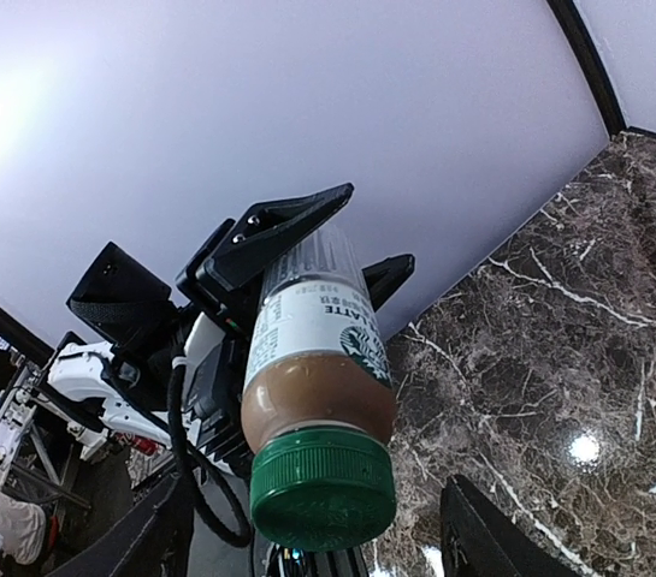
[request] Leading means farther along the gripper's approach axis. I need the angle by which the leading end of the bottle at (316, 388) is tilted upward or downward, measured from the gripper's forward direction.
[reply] 11 deg upward
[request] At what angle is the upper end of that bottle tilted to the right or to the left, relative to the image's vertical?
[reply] 1 deg to the left
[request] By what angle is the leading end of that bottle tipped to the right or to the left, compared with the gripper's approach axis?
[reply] 1 deg to the left
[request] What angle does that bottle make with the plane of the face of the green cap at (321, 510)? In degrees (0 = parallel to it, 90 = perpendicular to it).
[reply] 76 deg
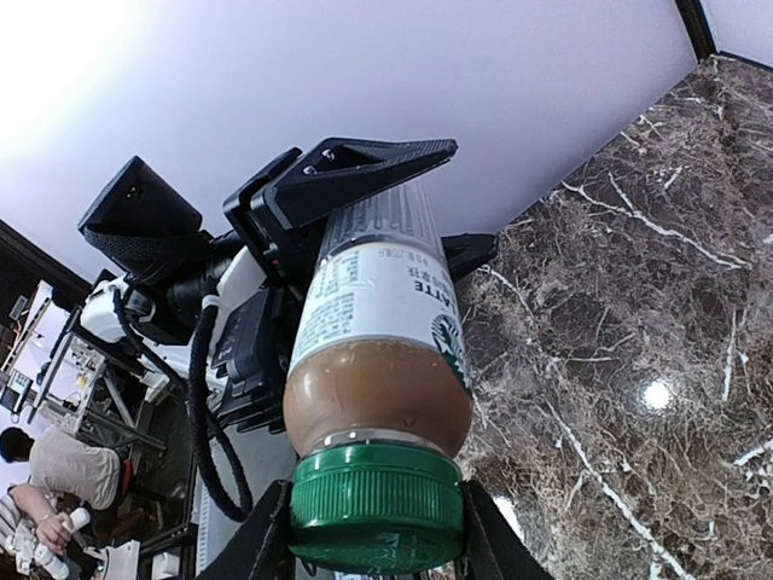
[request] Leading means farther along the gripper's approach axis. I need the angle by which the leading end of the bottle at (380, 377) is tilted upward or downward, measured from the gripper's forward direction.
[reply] 18 deg upward
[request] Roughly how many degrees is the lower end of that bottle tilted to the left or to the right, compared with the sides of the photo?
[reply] 1 deg to the left
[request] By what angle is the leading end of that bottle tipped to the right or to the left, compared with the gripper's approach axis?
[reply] 1 deg to the right
